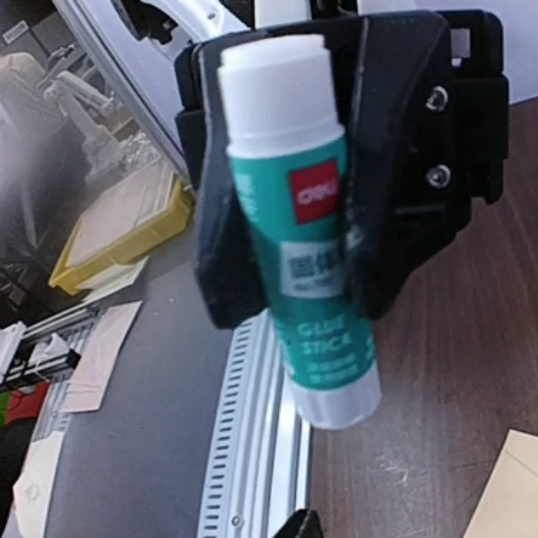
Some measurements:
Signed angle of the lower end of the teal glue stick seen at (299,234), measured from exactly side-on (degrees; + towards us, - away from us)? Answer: -26
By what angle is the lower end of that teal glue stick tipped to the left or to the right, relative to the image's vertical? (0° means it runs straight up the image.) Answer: 10° right
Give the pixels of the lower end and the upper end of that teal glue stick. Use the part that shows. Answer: (338,429) and (273,38)
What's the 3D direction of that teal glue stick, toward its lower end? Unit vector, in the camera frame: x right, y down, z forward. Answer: (0.19, 0.88, 0.43)
